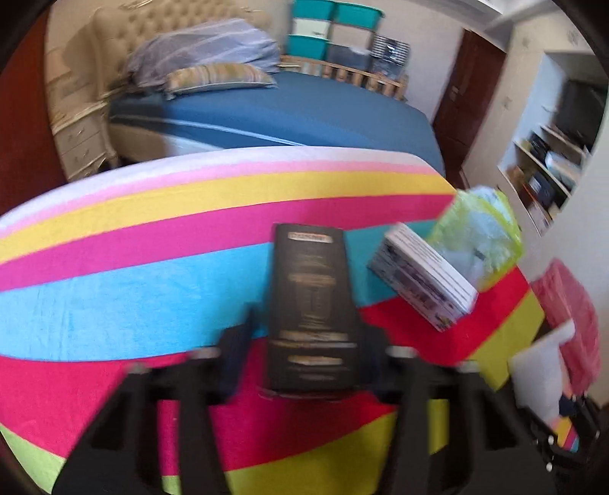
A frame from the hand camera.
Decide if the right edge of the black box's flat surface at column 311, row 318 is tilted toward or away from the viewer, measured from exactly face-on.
away from the viewer
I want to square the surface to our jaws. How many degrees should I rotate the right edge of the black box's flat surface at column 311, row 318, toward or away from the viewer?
turn it 6° toward the viewer
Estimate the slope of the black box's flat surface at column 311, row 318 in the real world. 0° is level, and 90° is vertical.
4°
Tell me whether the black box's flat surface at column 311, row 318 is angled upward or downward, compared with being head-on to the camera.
upward
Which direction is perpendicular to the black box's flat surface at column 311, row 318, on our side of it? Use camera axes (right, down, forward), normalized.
(0.11, -0.62, -0.77)
